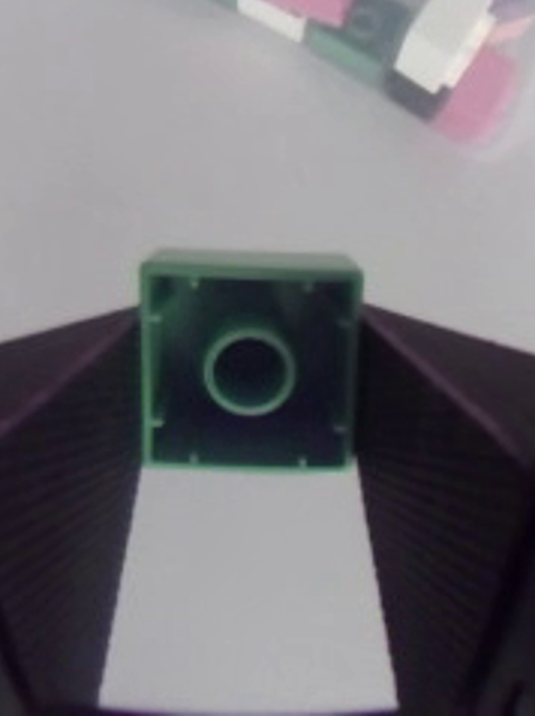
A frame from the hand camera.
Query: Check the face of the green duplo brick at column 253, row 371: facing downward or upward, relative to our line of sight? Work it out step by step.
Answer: Normal (right, down, forward): (0.00, 0.32, -0.95)
Result: Downward
